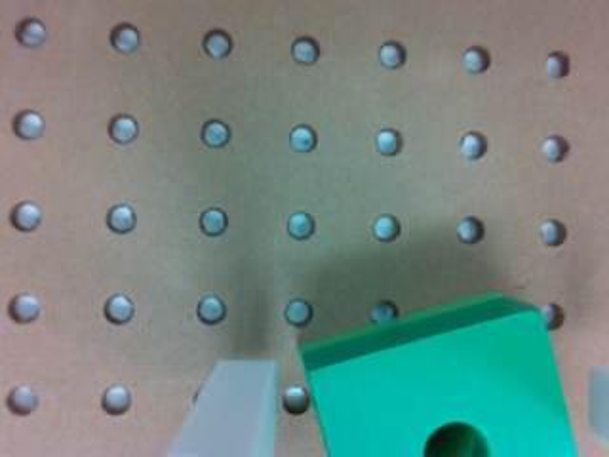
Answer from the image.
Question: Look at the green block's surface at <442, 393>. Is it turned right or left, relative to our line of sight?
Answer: right

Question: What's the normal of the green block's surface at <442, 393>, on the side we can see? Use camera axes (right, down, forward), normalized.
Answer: x=0.08, y=0.00, z=-1.00

